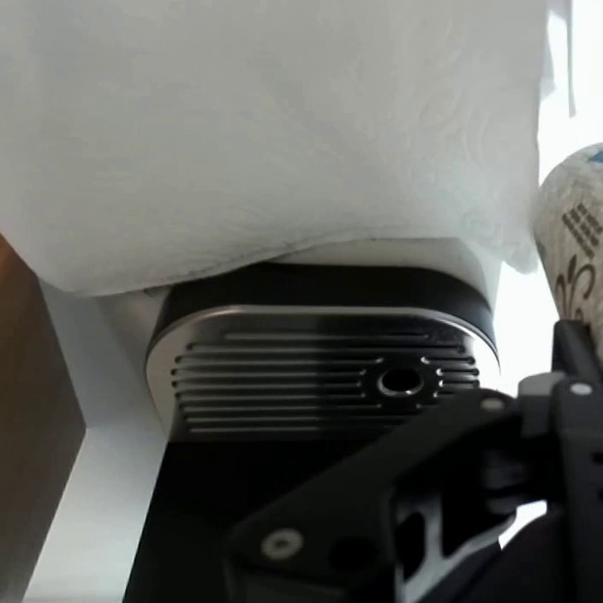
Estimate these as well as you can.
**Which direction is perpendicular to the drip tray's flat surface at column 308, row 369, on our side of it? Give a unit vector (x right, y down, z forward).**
x=-0.07, y=0.70, z=-0.71

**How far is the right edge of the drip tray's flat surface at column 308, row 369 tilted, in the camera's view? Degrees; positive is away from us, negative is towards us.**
-5

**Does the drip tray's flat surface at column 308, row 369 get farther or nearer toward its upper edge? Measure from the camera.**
Nearer.

